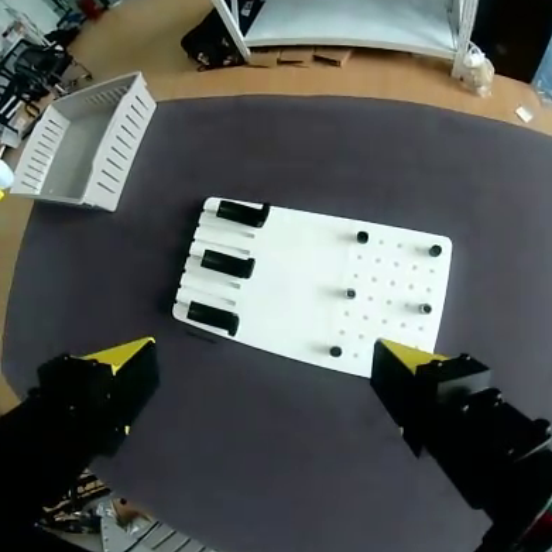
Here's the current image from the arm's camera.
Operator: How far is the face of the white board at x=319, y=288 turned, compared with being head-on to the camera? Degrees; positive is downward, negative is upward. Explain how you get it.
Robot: Normal (right, down, forward): x=-0.27, y=-0.15, z=-0.95
Result: -6
